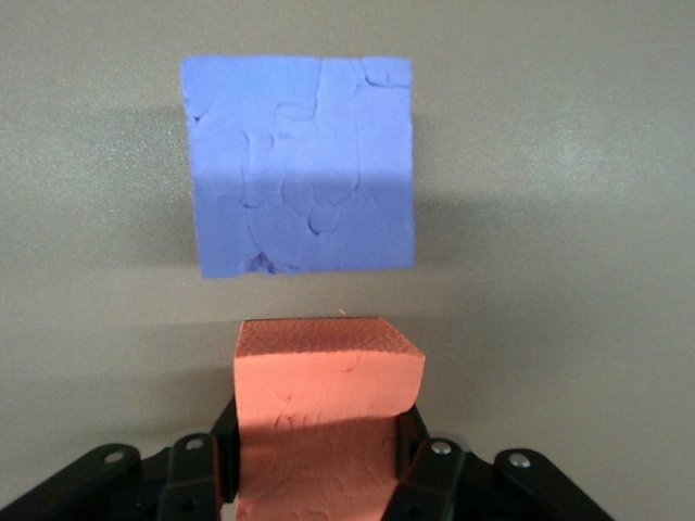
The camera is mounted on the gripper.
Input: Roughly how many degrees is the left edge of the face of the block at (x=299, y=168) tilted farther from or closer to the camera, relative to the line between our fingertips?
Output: Closer to the camera by 9 degrees
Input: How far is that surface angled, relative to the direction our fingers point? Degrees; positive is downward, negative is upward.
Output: 4
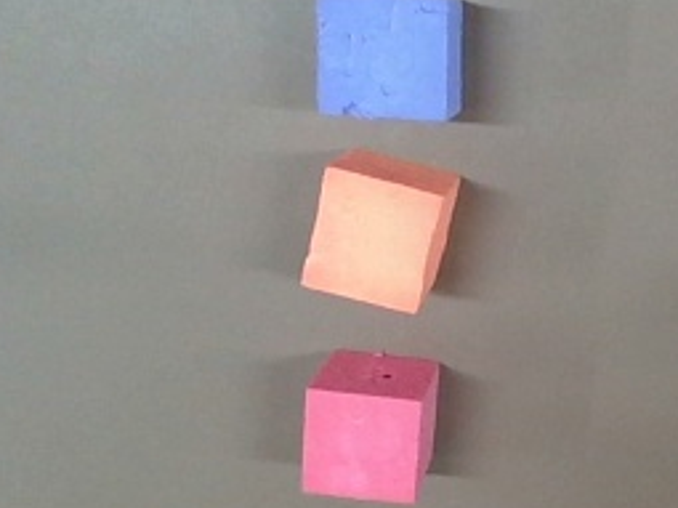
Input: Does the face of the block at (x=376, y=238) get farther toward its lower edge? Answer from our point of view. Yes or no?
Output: Yes
